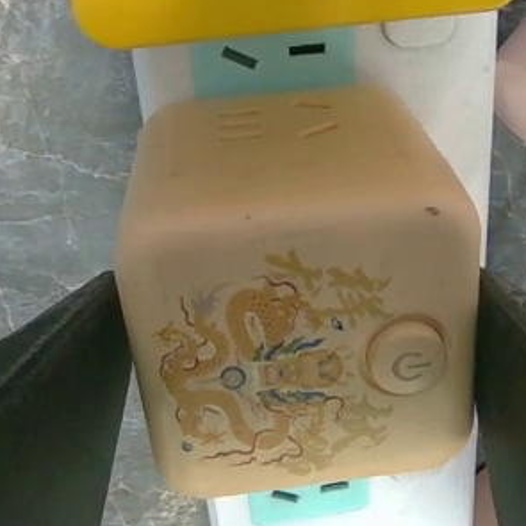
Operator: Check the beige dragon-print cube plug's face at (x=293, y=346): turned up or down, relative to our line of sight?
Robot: down
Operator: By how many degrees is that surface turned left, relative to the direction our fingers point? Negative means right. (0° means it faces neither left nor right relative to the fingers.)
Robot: -6
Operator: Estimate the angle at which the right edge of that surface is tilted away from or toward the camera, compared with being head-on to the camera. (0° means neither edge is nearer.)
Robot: 6 degrees away
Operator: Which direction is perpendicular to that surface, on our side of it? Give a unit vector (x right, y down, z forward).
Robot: x=0.05, y=0.50, z=-0.87
